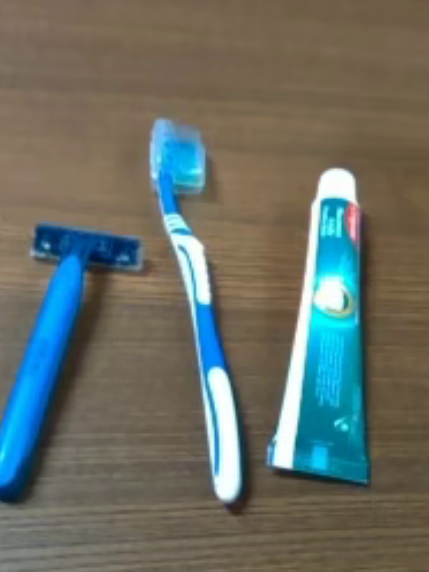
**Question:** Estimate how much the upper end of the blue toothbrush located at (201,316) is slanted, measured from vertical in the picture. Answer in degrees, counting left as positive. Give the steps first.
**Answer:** Ends: upper (162,120); lower (238,504)
Result: 11

